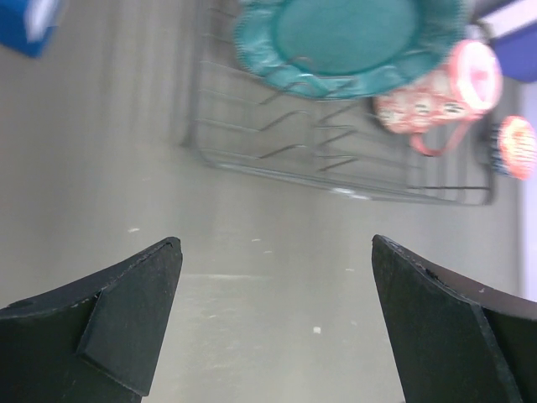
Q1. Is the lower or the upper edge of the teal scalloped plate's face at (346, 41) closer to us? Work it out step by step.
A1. Normal (right, down, forward): (-0.06, 0.98, -0.19)
Result: The upper edge.

